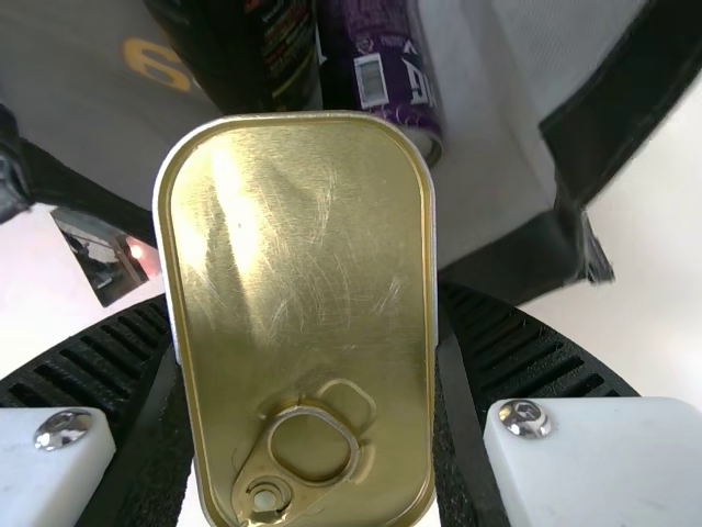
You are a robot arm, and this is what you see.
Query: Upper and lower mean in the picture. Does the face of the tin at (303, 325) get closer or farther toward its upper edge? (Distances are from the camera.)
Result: closer
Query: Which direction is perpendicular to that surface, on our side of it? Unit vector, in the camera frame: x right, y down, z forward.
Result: x=0.09, y=0.10, z=-0.99
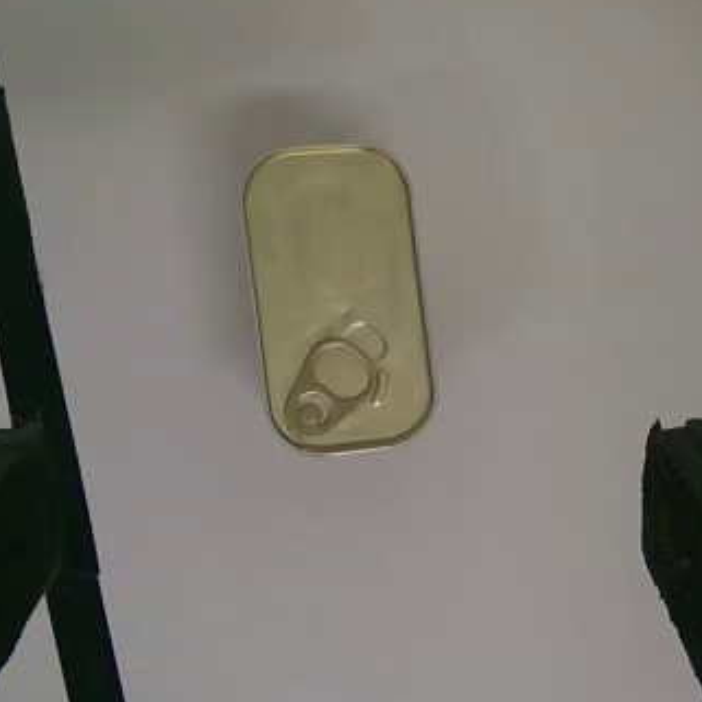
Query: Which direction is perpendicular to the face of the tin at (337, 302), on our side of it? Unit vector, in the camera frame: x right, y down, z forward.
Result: x=0.10, y=-0.04, z=-0.99
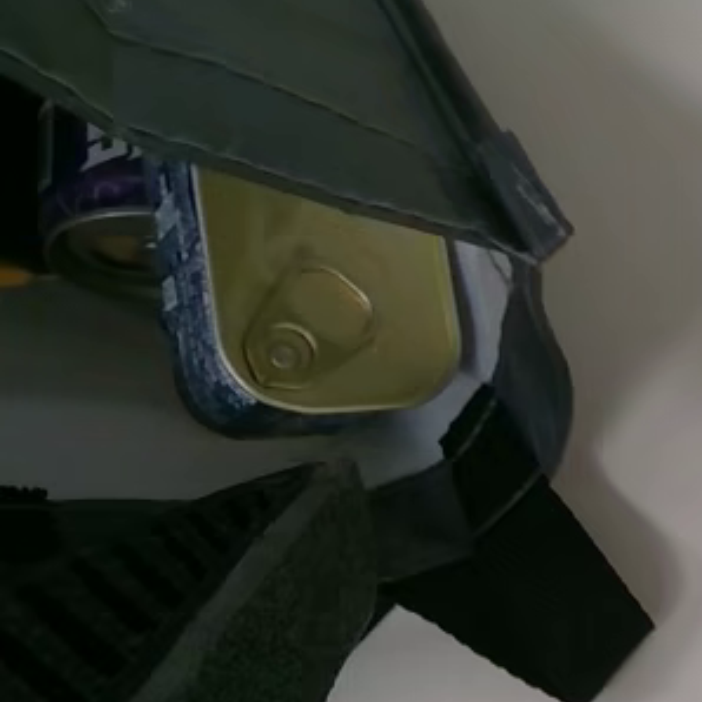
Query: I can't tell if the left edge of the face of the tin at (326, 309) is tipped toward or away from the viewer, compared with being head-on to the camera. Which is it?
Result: toward
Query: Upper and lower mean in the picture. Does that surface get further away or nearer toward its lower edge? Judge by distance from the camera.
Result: nearer
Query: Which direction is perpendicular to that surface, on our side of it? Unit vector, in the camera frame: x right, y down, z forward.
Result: x=0.26, y=-0.31, z=-0.91
